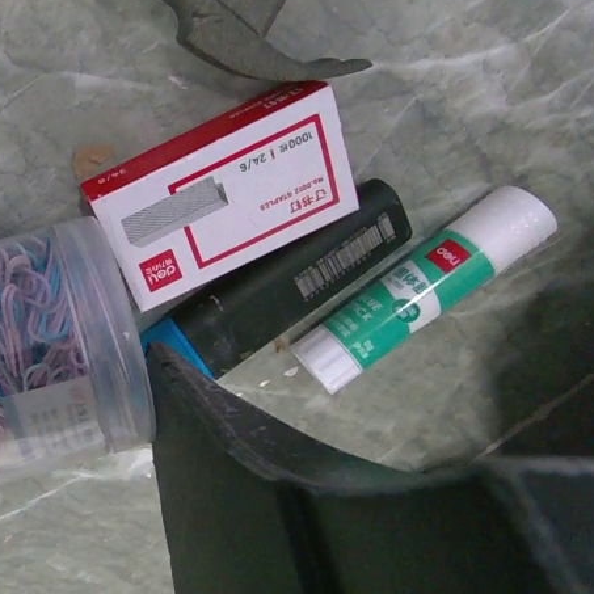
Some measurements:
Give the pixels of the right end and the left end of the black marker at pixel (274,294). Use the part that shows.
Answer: (410,211) and (156,366)
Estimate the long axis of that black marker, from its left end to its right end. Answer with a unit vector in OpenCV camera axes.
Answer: (0.81, -0.53, 0.27)
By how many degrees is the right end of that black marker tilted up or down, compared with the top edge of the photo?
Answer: Up by 31 deg.
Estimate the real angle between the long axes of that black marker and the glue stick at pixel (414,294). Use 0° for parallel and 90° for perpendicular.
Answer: 12 deg.
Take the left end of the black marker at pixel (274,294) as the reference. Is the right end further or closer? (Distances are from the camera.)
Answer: Further.
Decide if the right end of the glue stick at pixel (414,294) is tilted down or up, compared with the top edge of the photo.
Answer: Up.
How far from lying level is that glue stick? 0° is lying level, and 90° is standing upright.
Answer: 0 deg.
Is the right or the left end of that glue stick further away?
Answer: Right.
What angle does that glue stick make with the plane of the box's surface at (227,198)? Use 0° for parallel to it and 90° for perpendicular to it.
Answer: 0 deg.
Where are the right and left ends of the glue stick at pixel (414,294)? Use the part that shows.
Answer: (540,200) and (309,373)
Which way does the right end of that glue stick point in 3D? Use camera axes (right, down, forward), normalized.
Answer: (0.76, -0.64, 0.10)
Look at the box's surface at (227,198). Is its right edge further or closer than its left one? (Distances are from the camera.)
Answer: Further.
